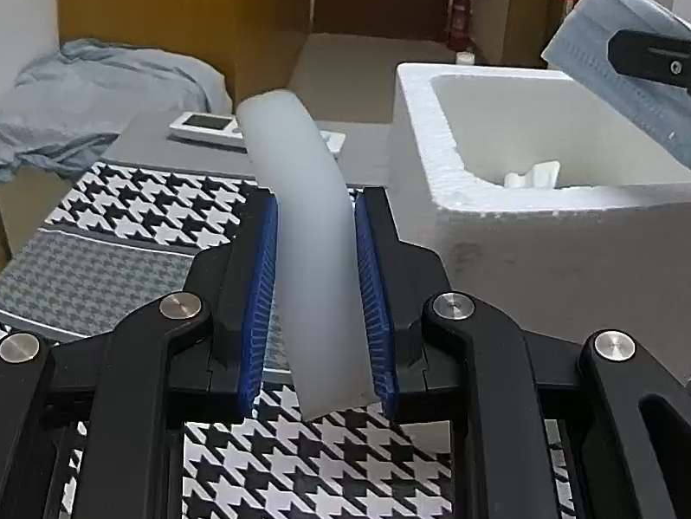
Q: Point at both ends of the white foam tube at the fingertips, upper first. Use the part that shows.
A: (282, 89) and (345, 413)
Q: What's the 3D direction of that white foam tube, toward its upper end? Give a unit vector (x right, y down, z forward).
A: (-0.20, -0.88, 0.42)
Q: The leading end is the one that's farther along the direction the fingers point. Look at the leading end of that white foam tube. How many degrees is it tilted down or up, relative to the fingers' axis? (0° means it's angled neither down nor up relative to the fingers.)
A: 28 degrees up.
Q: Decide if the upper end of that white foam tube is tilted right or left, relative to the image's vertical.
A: Left.
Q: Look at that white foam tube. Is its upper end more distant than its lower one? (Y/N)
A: Y
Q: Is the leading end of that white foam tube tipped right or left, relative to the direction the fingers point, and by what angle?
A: 11 degrees left.
